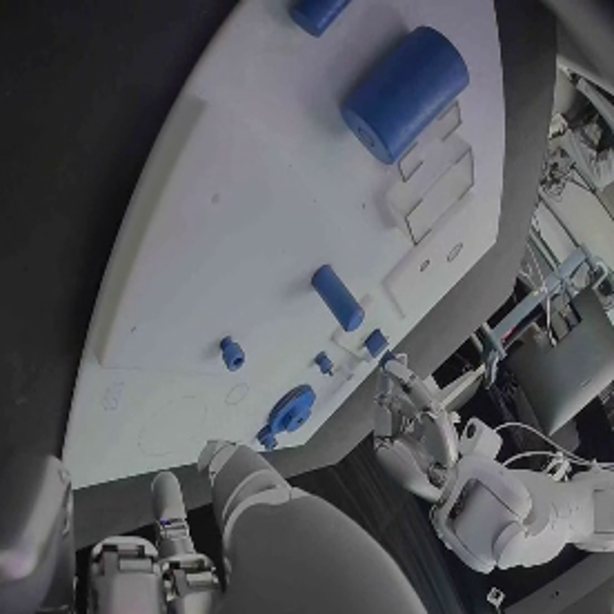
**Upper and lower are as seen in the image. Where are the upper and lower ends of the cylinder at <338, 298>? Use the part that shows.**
<318, 270> and <357, 327>

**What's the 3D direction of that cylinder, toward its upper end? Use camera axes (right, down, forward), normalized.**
[-0.55, -0.69, 0.47]

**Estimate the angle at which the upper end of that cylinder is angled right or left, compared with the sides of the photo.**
34° left.

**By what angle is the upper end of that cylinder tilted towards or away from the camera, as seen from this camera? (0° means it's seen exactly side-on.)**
26° away.

